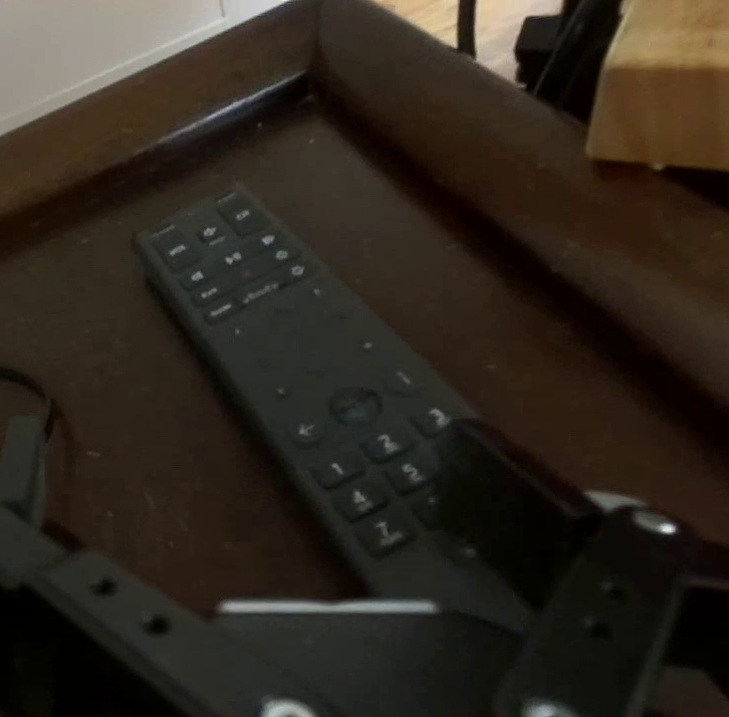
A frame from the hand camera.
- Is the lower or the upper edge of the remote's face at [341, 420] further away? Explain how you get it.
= Normal (right, down, forward): [-0.09, -0.57, -0.82]
Result: Upper.
